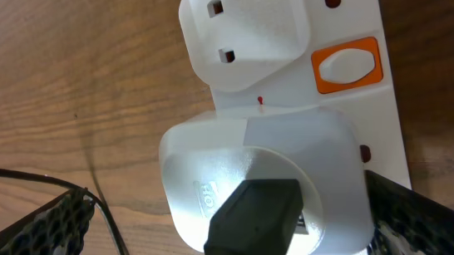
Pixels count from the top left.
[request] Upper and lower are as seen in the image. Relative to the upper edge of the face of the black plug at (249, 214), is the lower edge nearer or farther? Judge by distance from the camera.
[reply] nearer
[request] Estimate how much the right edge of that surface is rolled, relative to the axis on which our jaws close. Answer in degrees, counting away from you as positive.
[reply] -12
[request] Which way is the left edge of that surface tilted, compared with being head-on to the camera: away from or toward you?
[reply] away
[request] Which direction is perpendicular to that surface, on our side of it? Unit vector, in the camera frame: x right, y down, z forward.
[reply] (-0.19, -0.96, -0.19)
